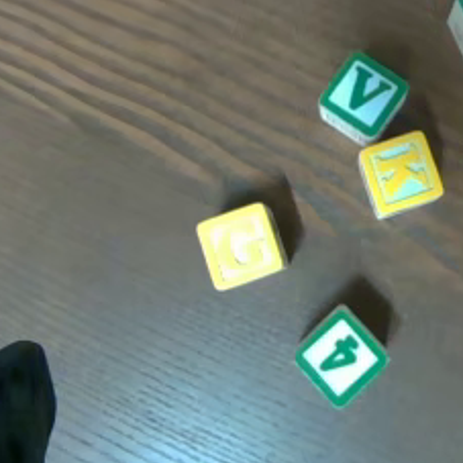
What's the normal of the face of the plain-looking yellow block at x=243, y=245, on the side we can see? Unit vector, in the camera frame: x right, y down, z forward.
(-0.16, -0.04, -0.99)
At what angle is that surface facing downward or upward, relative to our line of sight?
upward by 1 degree
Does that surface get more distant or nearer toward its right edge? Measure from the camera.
nearer
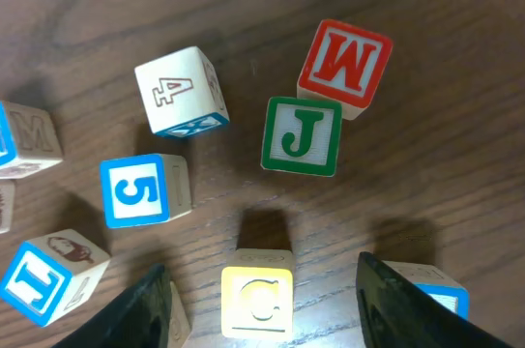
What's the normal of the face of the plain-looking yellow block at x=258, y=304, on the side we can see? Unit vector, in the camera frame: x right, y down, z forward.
(-0.08, 0.04, -1.00)
